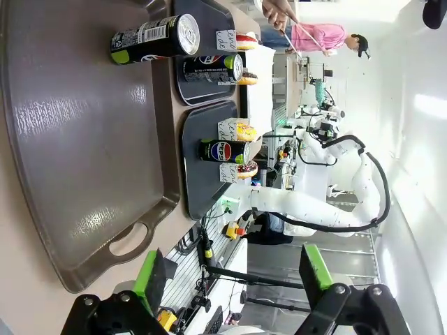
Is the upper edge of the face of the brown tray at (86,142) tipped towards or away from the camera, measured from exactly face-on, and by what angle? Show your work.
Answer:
Normal (right, down, forward): x=0.93, y=0.08, z=-0.37
Result: 1° towards
